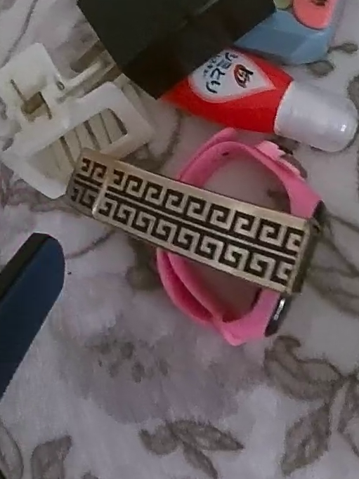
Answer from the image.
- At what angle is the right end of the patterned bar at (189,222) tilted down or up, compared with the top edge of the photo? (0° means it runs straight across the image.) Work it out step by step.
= Ends: right (307,265); left (73,173)
Result: 21 degrees down
